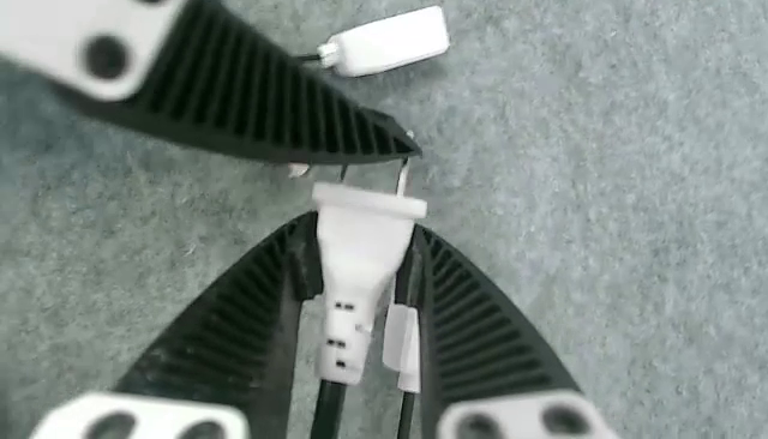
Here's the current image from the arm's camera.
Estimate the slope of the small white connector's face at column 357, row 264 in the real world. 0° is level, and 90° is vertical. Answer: 17°.
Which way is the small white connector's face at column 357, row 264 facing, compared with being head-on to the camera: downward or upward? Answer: Down.
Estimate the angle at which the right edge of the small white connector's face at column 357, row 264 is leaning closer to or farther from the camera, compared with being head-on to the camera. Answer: 1° farther.
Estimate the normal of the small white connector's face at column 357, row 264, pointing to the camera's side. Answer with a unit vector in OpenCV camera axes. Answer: (0.06, 0.16, -0.99)
